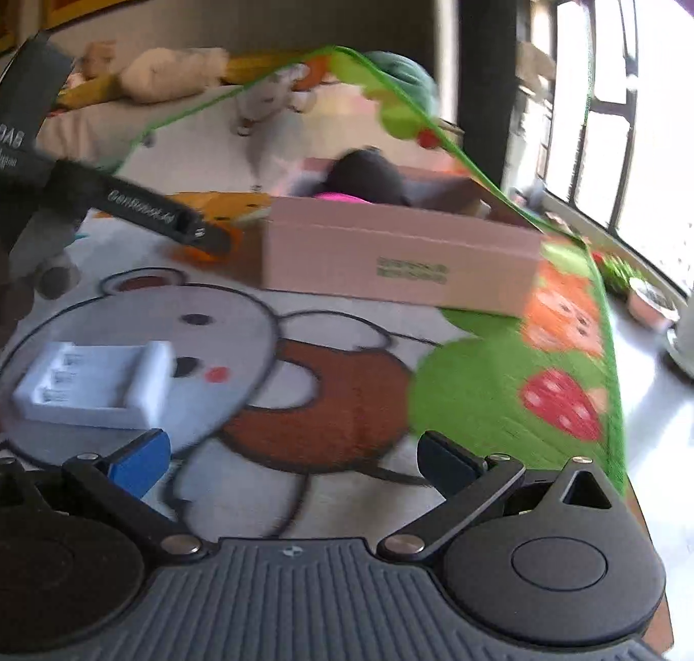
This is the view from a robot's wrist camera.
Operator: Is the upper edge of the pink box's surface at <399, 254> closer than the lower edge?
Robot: yes
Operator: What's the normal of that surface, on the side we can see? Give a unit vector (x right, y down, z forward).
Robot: x=0.00, y=0.54, z=-0.84
